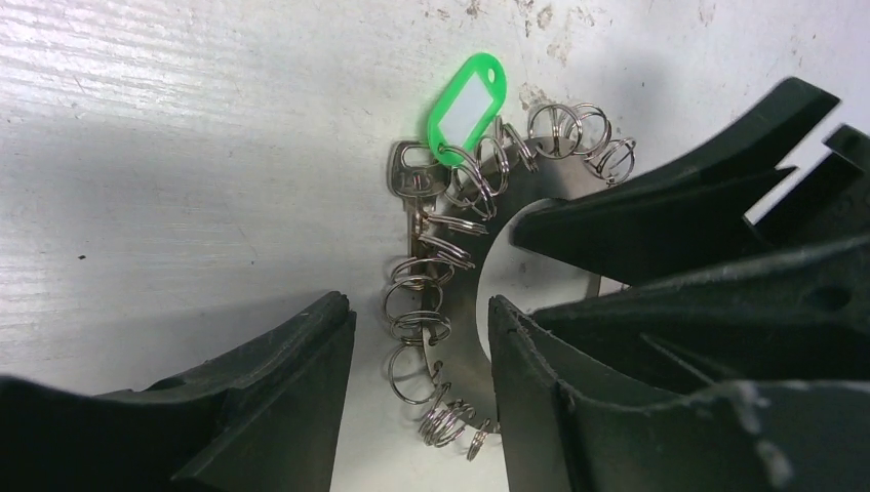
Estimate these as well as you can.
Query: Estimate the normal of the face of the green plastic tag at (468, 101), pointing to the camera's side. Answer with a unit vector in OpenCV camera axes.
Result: [0.59, 0.17, -0.79]
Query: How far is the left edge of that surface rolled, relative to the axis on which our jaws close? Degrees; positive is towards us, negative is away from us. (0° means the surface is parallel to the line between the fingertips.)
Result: 36
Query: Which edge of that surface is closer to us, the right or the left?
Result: the left edge
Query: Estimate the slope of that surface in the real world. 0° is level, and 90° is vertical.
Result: 2°
